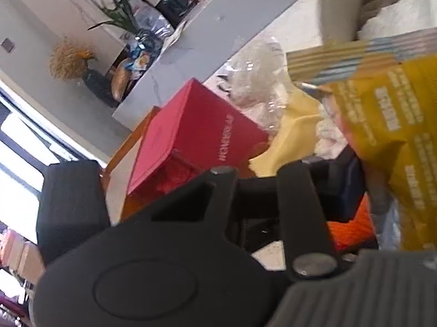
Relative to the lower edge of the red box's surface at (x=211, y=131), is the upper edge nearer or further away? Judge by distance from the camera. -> Further away
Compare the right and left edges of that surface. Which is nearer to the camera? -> Left
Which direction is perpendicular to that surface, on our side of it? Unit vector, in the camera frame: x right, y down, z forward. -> (0.57, -0.41, -0.71)
